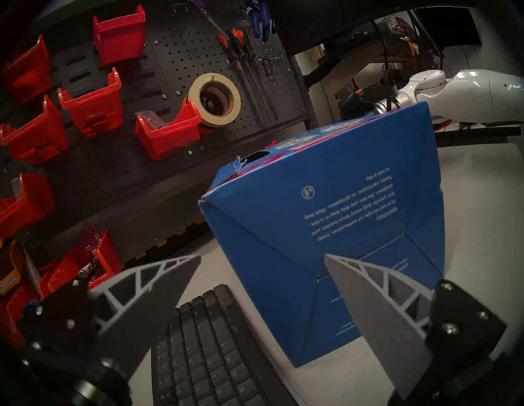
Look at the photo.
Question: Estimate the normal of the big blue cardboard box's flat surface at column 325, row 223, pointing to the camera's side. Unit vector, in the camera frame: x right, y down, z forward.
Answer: (0.14, 0.20, -0.97)

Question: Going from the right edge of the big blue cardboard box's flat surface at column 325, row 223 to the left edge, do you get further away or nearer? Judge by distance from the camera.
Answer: Nearer.

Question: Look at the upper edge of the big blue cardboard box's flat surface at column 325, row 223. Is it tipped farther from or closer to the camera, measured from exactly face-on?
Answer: Closer.

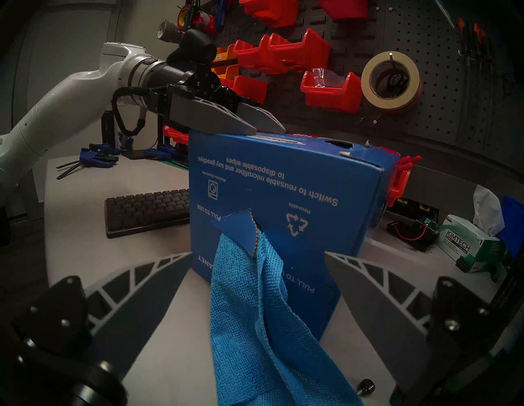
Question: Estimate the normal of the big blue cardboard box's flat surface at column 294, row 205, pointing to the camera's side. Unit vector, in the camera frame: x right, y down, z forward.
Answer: (-0.60, 0.22, -0.77)

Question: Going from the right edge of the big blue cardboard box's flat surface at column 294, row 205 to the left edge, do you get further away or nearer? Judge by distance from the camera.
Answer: Further away.

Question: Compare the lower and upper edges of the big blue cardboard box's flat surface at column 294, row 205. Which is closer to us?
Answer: The upper edge.

